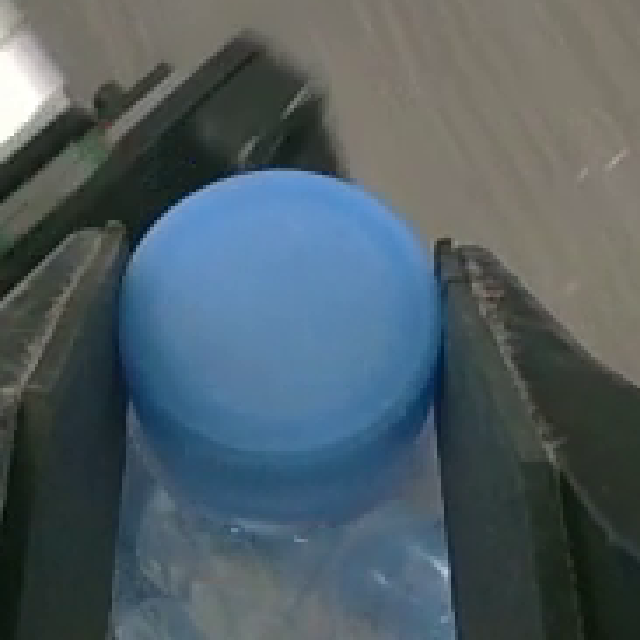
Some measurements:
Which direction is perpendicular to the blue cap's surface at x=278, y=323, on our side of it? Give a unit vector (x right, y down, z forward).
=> [0.00, -0.38, -0.93]
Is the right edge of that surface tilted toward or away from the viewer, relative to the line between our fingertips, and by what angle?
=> 1° toward the viewer
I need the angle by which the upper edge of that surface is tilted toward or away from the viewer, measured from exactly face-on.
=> 22° away from the viewer
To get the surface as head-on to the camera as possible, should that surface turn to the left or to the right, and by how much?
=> turn it 2° to the right
